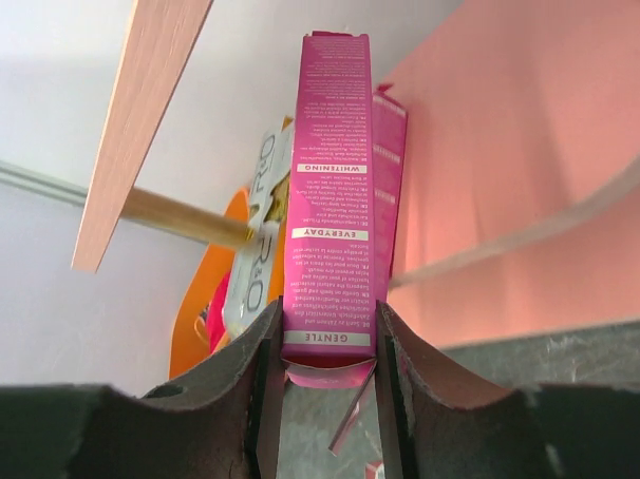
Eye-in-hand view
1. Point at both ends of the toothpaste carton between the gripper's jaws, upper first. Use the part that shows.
(x=333, y=33) and (x=331, y=387)
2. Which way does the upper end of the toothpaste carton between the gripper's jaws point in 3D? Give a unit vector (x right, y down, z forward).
[0.02, -0.91, 0.42]
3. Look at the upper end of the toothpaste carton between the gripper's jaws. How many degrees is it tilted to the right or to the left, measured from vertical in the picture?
0°
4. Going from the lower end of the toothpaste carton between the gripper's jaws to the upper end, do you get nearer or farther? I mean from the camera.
farther
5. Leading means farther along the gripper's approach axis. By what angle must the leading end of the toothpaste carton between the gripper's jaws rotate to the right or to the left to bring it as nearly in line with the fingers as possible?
turn it to the left by 1°
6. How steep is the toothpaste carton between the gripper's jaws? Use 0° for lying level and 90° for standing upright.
3°
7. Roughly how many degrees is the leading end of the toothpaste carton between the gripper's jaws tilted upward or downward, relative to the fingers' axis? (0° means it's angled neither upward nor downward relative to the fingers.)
upward by 18°
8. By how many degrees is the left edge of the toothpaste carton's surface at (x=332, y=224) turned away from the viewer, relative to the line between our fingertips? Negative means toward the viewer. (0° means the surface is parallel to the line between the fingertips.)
-2
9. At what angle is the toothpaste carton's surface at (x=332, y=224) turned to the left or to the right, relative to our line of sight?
to the right by 2°
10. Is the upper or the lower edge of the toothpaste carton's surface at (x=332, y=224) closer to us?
the lower edge
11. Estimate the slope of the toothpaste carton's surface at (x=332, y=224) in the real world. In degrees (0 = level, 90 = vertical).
58°
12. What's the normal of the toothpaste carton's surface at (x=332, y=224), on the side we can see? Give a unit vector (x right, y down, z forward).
[0.00, -0.42, -0.91]
